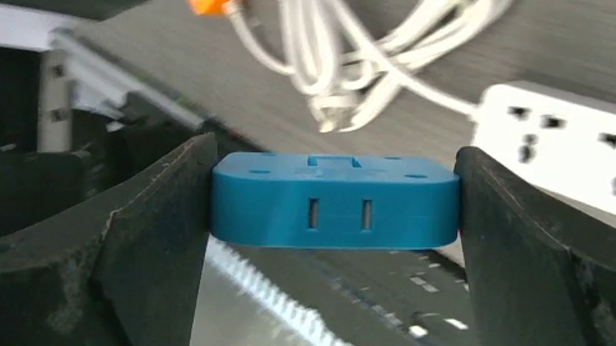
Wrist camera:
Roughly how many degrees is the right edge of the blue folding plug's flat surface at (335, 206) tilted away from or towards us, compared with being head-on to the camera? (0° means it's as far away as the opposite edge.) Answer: Towards us by 2 deg.
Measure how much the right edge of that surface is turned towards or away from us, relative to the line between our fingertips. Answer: Towards us by 1 deg.
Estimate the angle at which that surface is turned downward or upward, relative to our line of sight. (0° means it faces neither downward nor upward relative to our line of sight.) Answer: Downward by 16 deg.
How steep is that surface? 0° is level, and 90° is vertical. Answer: 39 deg.
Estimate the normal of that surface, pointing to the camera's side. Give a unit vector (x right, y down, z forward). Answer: [-0.08, 0.22, -0.97]
